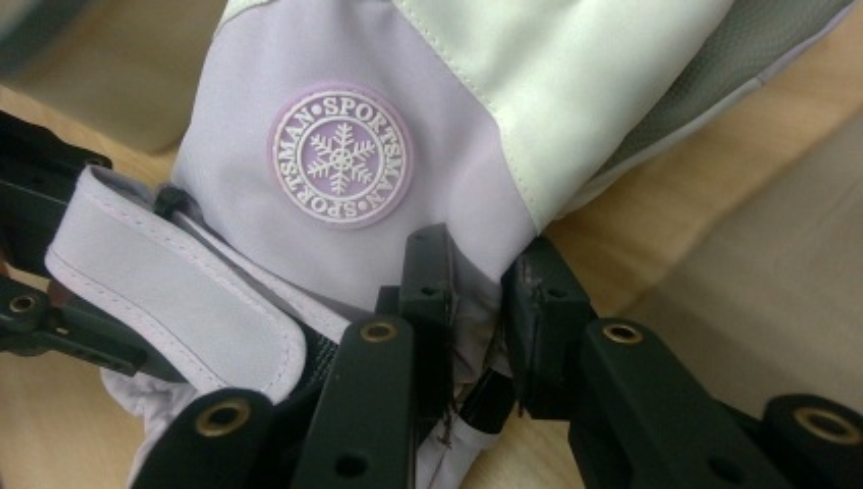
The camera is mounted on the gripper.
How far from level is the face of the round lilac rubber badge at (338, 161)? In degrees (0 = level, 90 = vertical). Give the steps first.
Normal (right, down, forward): x=-0.08, y=0.28, z=-0.96
Up: x=-0.33, y=-0.37, z=-0.87
Result: 42 degrees.
